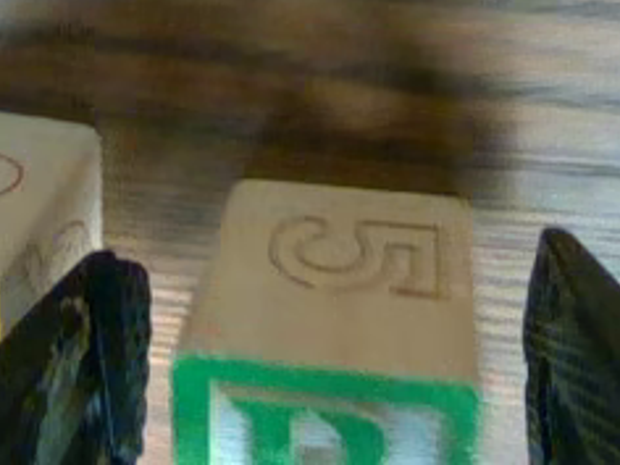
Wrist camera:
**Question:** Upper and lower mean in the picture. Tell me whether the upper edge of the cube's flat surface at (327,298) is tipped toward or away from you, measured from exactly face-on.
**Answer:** away

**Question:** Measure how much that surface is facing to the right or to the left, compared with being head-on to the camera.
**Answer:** 3 deg right

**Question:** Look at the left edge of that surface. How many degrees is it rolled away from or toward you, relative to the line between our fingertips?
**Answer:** 1 deg toward

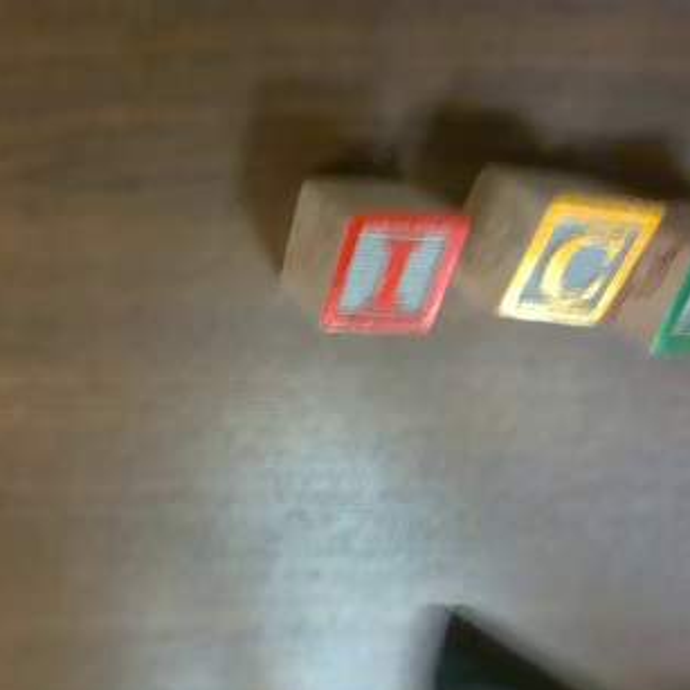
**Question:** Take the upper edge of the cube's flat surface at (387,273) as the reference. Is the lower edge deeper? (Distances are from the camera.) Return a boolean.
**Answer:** true

